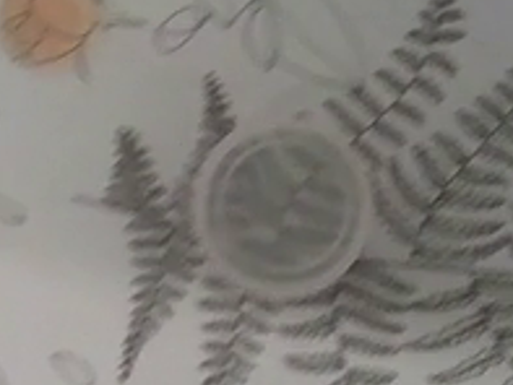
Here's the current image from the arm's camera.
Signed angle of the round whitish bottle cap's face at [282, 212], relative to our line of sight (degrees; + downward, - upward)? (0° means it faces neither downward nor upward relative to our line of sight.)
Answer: 3
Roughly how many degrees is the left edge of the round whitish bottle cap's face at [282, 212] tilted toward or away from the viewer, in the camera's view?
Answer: away from the viewer by 3 deg
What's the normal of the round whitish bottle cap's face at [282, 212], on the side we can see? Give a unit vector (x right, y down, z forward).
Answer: x=-0.08, y=0.03, z=-1.00
